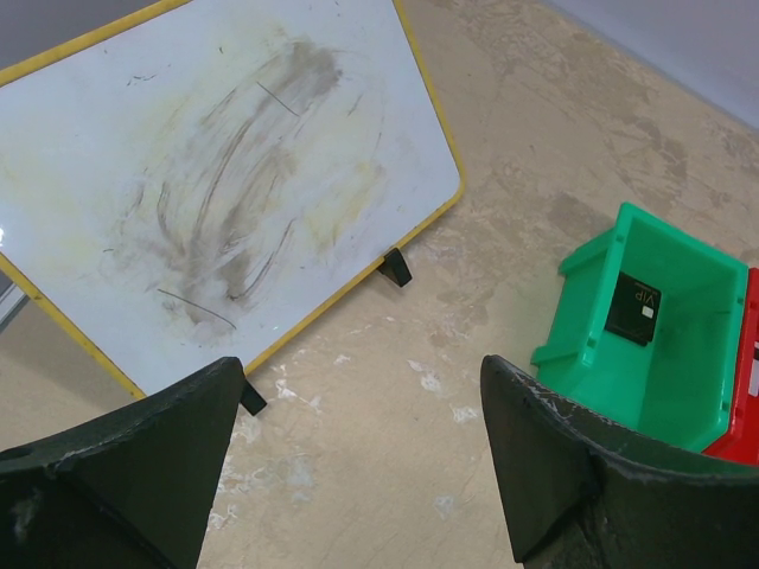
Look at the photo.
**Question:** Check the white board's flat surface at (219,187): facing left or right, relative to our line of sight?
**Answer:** Right

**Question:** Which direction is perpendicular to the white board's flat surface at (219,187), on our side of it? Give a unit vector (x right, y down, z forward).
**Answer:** x=0.56, y=0.20, z=-0.81

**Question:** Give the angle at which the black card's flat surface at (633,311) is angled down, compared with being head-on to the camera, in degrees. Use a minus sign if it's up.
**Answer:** -15

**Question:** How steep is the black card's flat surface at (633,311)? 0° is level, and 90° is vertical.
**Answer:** 2 degrees

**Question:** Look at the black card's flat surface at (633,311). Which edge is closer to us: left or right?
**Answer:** The left edge

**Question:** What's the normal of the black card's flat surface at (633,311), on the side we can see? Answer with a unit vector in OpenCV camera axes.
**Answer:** x=0.19, y=-0.25, z=-0.95

